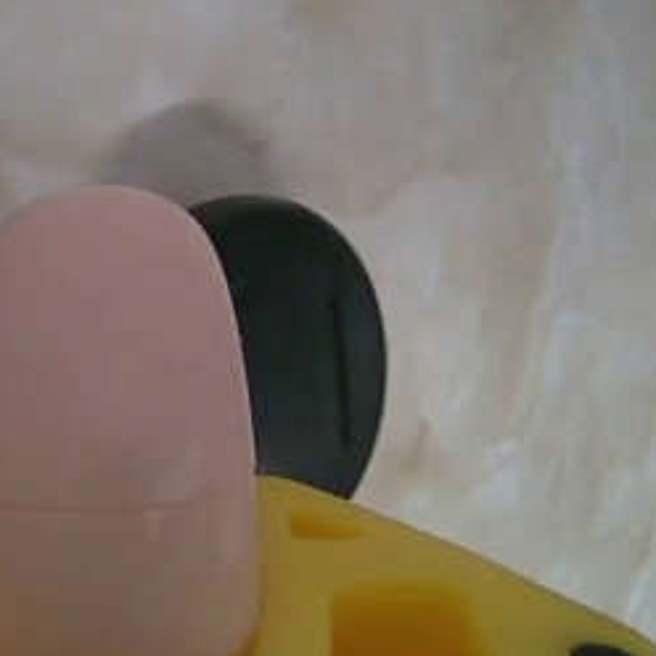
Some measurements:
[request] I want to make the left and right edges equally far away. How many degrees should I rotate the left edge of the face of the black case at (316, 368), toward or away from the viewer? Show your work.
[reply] Normal (right, down, forward): (0.79, 0.06, -0.61)
Result: Turn it away from the viewer by 52 degrees.
